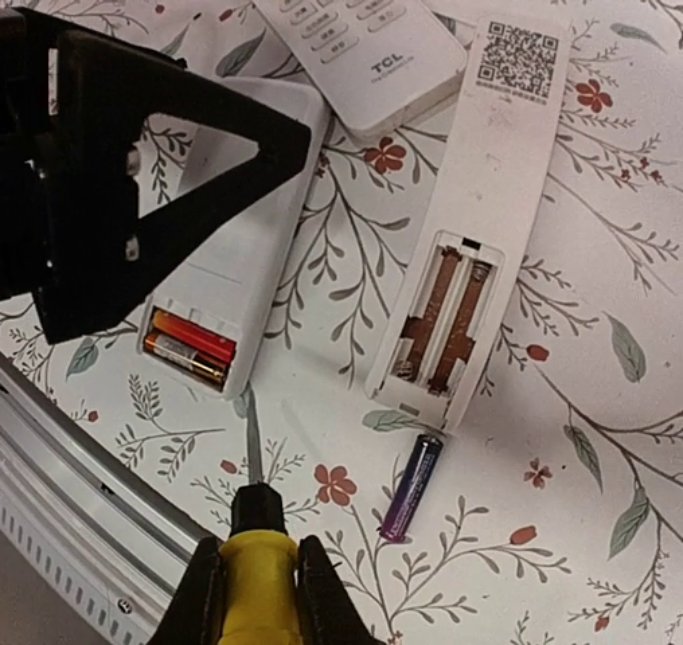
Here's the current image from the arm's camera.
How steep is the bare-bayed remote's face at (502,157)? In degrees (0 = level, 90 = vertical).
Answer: 1°
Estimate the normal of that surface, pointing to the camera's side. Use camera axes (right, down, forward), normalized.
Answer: x=-0.30, y=0.02, z=-0.95
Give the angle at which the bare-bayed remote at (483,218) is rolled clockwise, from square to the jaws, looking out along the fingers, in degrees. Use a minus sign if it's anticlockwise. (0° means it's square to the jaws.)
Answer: 16
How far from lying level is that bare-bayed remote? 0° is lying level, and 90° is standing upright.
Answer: 5°
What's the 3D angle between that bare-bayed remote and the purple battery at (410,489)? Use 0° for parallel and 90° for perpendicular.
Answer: 5°
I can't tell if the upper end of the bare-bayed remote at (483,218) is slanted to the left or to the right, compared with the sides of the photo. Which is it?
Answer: Right
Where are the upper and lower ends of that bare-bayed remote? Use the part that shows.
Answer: (526,5) and (413,422)
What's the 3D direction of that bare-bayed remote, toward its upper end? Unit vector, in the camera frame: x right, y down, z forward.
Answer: x=0.29, y=-0.94, z=-0.19
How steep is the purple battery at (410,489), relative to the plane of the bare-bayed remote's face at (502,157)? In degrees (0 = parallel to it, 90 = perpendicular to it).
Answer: 1°
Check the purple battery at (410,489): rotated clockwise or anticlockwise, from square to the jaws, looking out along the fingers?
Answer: Clockwise
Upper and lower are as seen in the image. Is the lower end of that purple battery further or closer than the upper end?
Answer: Further
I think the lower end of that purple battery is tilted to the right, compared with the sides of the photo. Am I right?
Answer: No
